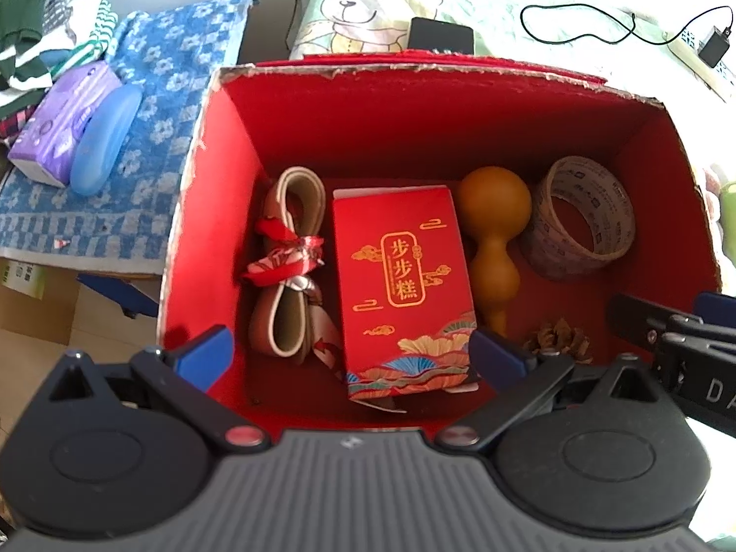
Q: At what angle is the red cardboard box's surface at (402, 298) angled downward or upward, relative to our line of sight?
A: Up by 13°.
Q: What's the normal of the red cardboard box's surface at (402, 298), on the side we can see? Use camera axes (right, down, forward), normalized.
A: x=0.02, y=-0.28, z=-0.96
